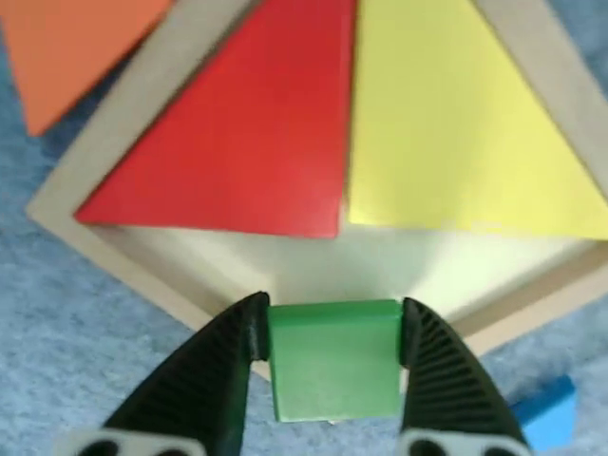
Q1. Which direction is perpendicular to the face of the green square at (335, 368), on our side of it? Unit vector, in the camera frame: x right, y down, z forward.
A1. [-0.03, 0.36, -0.93]

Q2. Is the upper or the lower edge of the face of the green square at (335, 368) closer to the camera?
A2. the upper edge

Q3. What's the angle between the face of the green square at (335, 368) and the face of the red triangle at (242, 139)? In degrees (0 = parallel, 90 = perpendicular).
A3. 12°

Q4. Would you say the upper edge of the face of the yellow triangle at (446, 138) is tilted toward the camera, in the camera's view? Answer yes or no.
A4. yes

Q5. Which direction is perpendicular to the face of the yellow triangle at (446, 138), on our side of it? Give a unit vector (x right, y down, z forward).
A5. [-0.08, 0.53, -0.84]

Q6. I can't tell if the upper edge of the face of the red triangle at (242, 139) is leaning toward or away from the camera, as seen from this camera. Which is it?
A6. toward the camera

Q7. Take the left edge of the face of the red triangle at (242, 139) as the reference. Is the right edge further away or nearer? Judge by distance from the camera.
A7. nearer

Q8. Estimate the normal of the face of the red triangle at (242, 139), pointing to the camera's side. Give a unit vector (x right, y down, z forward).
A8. [-0.10, 0.54, -0.84]

